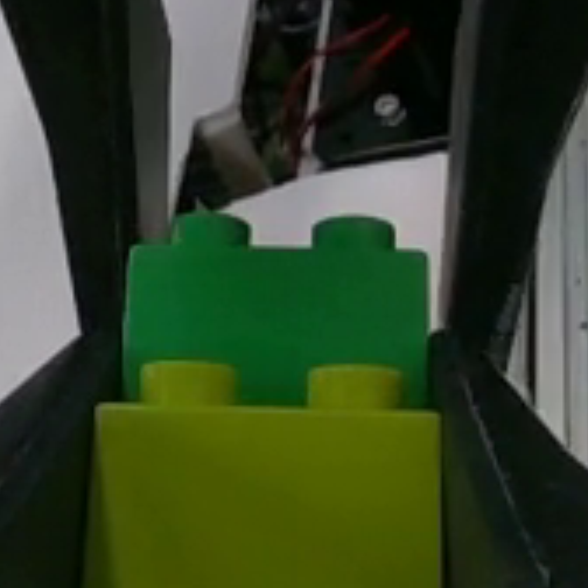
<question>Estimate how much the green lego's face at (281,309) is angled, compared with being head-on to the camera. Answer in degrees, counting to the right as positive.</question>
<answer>1</answer>
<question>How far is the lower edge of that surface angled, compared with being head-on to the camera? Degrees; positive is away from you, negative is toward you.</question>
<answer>-21</answer>
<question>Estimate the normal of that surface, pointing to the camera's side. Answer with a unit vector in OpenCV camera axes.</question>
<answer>[0.02, -0.37, -0.93]</answer>
